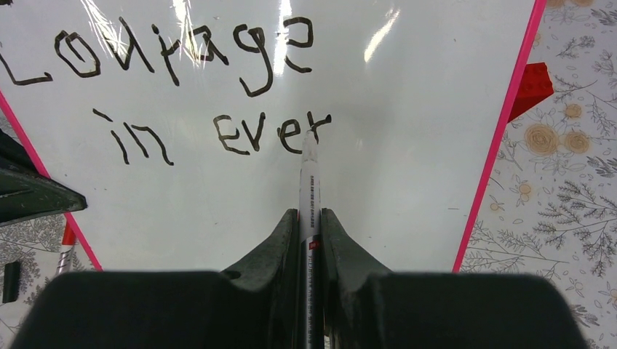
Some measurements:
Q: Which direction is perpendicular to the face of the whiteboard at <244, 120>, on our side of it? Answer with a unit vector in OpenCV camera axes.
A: [-0.03, 0.52, -0.85]
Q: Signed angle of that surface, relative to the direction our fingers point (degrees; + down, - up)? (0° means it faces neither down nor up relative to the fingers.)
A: -18
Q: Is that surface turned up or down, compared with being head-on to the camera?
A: down
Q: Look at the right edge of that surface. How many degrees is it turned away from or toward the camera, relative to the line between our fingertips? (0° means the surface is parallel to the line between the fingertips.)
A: 1° toward
